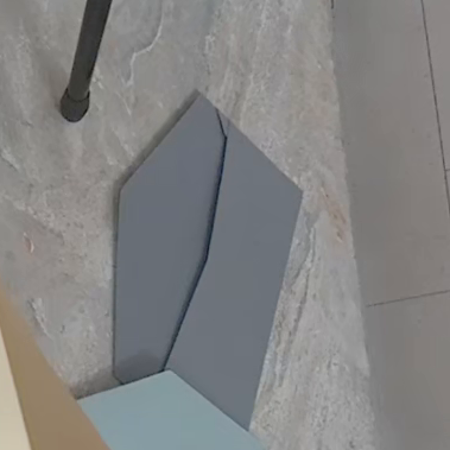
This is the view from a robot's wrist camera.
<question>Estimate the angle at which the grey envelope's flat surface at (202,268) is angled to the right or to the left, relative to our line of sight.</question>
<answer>Right by 45 deg.</answer>
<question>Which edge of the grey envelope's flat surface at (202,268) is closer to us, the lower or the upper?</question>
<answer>Lower.</answer>
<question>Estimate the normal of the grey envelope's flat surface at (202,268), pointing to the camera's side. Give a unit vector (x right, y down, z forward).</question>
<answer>(0.72, -0.21, -0.66)</answer>
